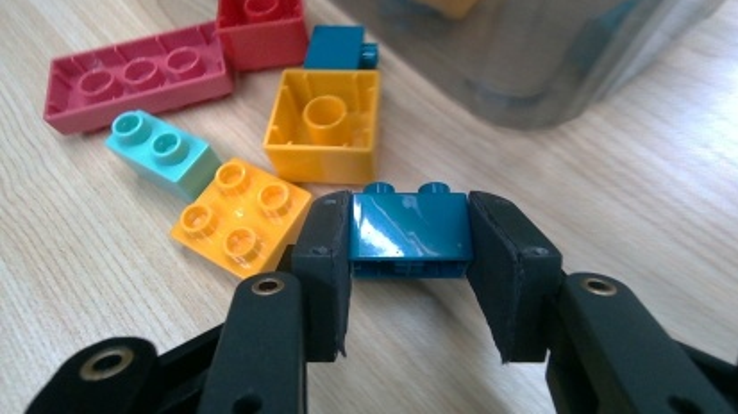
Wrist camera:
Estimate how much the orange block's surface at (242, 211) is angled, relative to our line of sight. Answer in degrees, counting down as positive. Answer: -26
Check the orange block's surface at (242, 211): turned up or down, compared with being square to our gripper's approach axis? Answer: up
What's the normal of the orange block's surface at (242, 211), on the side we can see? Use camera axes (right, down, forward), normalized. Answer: x=-0.06, y=-0.42, z=-0.90
